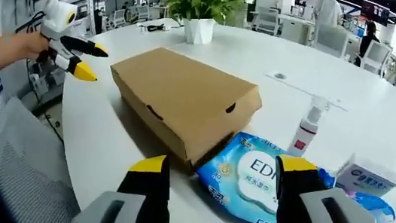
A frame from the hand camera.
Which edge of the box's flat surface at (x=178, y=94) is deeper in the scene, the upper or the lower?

upper

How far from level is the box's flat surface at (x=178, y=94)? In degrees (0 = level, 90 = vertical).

1°

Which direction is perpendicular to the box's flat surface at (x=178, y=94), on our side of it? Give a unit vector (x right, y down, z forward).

(-0.06, -0.75, -0.66)

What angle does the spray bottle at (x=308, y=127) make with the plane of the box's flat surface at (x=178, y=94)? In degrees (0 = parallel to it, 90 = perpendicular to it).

80°

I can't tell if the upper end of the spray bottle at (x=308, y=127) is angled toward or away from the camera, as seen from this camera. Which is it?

toward

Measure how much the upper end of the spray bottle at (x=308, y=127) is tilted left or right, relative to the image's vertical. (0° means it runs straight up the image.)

right by 27°

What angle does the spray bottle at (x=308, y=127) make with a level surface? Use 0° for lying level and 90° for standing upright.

81°

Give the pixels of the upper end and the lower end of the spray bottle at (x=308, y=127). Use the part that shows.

(x=322, y=97) and (x=292, y=155)

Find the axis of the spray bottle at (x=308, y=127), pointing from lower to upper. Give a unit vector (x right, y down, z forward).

(0.07, -0.82, -0.57)

